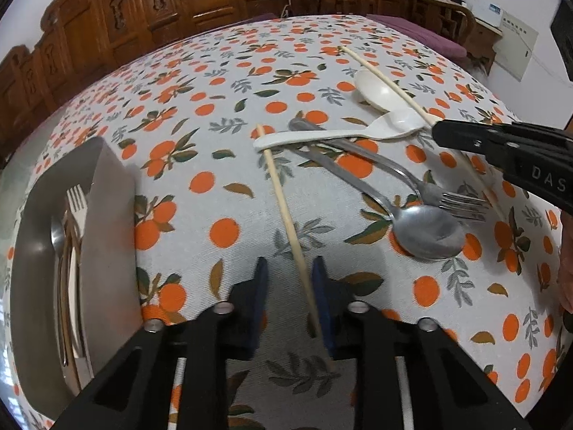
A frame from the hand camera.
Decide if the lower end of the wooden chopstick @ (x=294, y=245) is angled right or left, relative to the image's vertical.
right

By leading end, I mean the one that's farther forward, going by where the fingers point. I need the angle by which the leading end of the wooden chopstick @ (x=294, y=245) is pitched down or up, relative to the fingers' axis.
42° up

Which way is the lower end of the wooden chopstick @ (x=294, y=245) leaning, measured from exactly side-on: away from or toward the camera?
toward

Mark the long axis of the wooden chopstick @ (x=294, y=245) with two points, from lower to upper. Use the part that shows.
(x=323, y=340) and (x=266, y=148)

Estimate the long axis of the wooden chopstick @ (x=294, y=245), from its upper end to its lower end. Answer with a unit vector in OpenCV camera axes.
[0.25, 0.84, -0.49]

